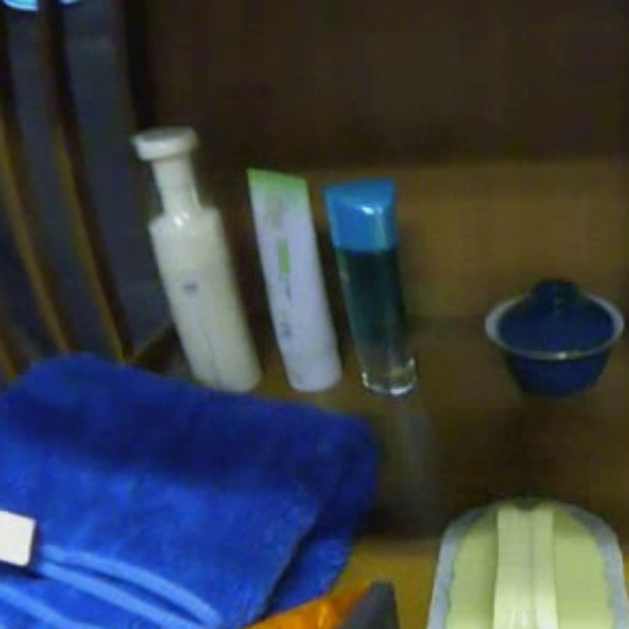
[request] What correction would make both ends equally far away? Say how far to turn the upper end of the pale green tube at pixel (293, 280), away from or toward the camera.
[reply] Turn it away from the camera by 20°.
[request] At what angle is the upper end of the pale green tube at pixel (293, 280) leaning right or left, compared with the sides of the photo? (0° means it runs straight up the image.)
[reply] Left by 12°.
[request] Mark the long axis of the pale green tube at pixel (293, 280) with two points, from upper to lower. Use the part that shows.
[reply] (273, 166) and (320, 393)
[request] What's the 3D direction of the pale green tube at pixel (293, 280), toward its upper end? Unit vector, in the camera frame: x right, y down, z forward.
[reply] x=-0.17, y=-0.91, z=-0.38
